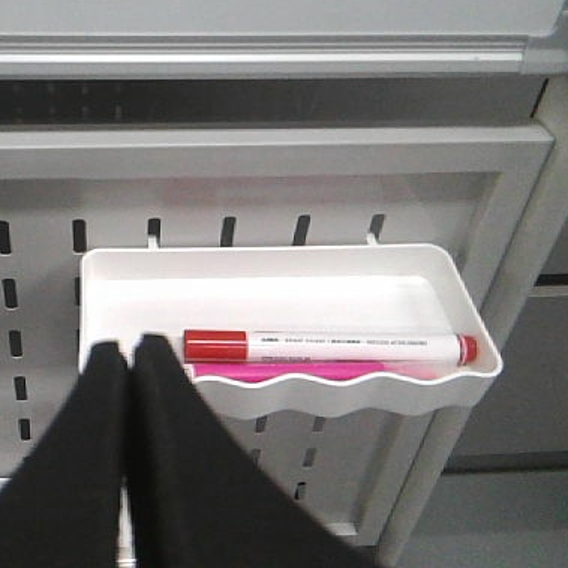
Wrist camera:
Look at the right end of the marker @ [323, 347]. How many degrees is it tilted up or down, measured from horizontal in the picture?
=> 0°
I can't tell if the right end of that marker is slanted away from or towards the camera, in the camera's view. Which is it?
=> away
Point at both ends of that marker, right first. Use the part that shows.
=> [477, 348] and [183, 347]
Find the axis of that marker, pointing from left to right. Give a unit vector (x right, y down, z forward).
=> (0.98, -0.01, 0.20)
